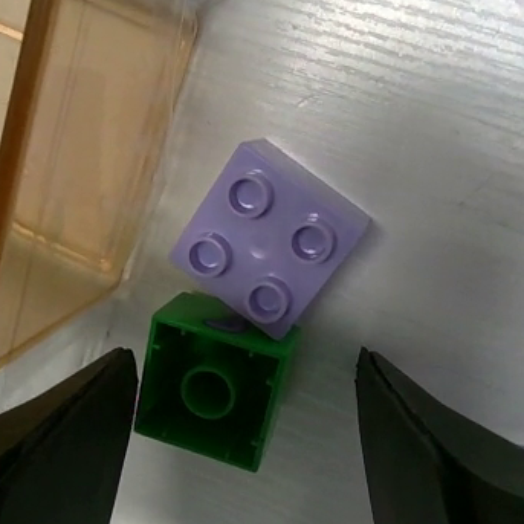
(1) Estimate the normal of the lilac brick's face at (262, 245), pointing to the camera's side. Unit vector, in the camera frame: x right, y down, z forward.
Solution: [-0.23, 0.24, -0.94]
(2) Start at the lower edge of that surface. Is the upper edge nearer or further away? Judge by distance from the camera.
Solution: nearer
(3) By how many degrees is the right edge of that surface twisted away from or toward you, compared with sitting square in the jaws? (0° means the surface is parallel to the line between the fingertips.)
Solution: 12 deg toward
